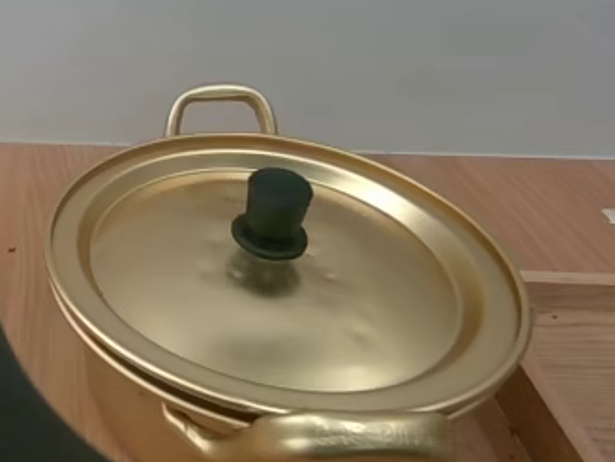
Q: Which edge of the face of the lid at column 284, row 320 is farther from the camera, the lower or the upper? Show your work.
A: Normal (right, down, forward): [0.18, -0.82, -0.55]
Result: the upper edge
